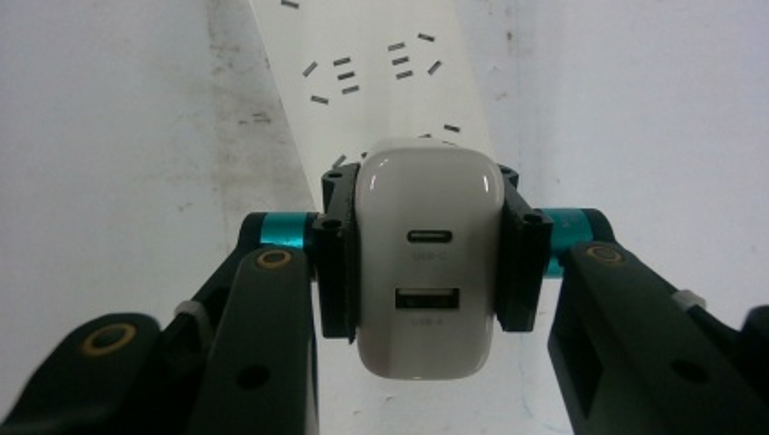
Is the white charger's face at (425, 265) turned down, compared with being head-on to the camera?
yes
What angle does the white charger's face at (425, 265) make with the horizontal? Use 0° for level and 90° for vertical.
12 deg
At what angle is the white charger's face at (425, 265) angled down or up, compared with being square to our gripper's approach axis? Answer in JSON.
{"direction": "up", "degrees": 6}
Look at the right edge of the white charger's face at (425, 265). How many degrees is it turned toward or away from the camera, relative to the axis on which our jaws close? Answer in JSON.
{"direction": "toward", "degrees": 2}
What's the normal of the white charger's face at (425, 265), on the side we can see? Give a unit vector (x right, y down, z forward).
[-0.02, 0.22, -0.98]
